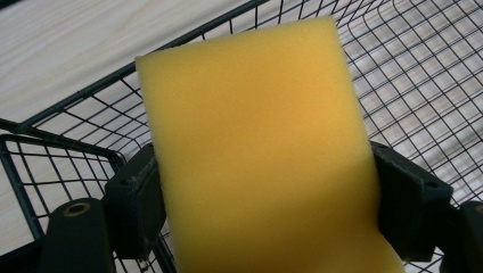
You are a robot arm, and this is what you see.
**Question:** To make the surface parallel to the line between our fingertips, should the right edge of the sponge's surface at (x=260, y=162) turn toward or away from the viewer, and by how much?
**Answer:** turn it toward the viewer by 4 deg

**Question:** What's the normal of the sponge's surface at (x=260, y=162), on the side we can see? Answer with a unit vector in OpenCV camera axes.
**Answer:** x=0.06, y=-0.04, z=-1.00

